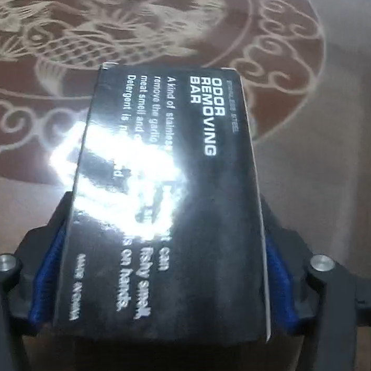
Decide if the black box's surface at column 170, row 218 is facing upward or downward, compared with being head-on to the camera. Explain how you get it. Normal (right, down, forward): [0.10, -0.48, -0.87]
Result: upward
